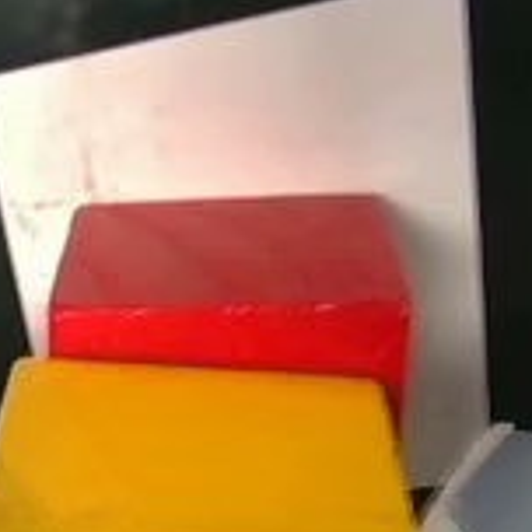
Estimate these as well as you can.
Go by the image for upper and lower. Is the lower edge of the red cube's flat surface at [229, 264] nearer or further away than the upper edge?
Nearer.
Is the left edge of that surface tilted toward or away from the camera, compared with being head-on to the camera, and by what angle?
Away from the camera by 1°.
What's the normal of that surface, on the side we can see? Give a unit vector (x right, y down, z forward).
x=0.00, y=-0.95, z=-0.33
